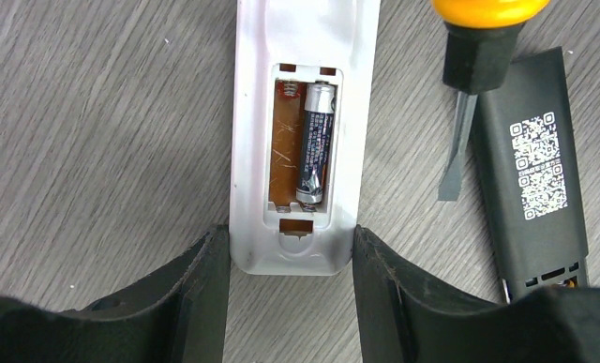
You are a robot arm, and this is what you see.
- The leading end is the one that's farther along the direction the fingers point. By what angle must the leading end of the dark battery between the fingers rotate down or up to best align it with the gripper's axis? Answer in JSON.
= {"turn": "down", "degrees": 52}
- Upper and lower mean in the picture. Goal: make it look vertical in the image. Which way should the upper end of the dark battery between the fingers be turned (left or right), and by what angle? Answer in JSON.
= {"turn": "left", "degrees": 7}
